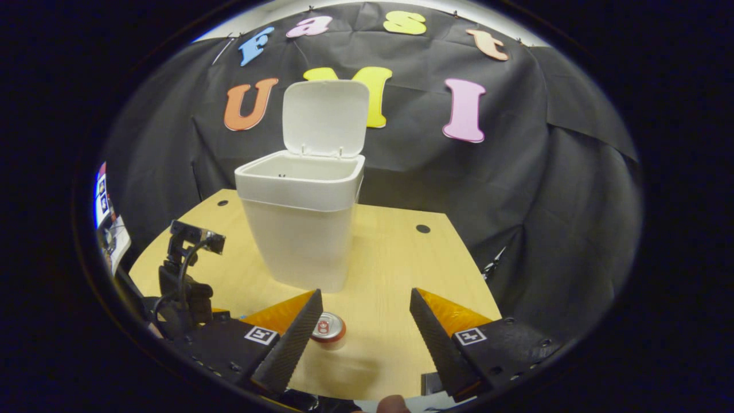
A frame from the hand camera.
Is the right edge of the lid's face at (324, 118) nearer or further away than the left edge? Nearer
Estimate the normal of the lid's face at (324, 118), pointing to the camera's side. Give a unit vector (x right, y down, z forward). [-0.09, 0.52, -0.85]
